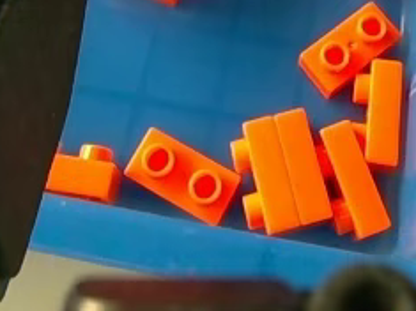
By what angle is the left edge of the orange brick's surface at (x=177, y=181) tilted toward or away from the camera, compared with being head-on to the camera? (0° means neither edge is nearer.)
7° away from the camera.
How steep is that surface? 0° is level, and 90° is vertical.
4°.
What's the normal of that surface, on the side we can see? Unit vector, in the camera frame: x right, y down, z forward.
(-0.08, -0.12, -0.99)
